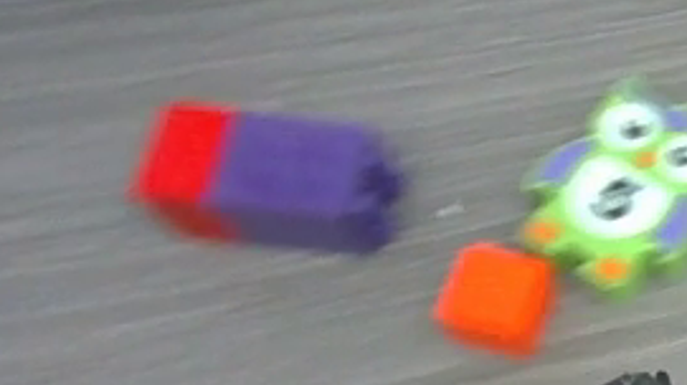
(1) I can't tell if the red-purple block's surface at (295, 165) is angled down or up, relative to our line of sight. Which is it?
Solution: up
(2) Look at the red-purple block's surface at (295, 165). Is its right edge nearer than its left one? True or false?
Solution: true
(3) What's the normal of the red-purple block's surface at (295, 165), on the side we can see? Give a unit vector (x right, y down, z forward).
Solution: (-0.25, -0.41, -0.88)
